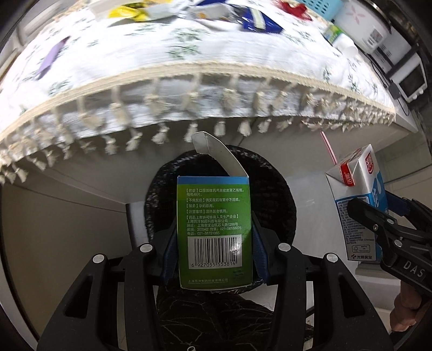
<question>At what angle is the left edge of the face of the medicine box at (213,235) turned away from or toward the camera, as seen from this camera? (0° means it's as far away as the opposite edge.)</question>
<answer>toward the camera by 6°</answer>
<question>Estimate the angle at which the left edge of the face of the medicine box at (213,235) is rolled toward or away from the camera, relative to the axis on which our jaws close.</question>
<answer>toward the camera by 5°</answer>
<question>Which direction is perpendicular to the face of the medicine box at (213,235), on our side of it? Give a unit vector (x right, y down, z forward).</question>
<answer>x=0.12, y=-0.30, z=-0.95</answer>
